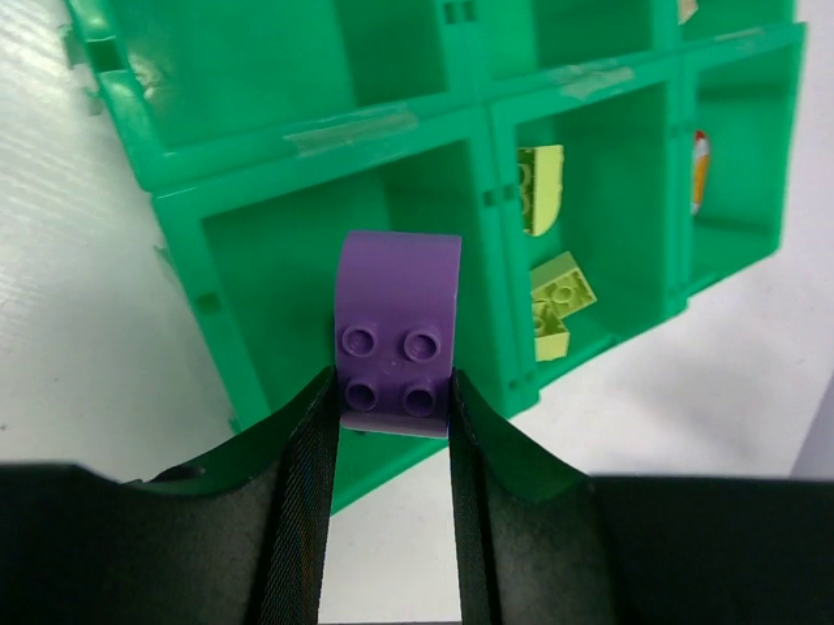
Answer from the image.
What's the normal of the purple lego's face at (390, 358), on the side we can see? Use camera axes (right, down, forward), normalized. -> [-0.08, 0.30, -0.95]
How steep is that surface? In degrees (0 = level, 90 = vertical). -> 36°.
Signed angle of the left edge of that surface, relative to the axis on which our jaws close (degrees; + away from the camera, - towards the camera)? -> 4
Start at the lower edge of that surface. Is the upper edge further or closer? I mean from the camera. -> Closer.
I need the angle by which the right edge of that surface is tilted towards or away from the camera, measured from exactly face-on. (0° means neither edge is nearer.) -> Towards the camera by 8°.
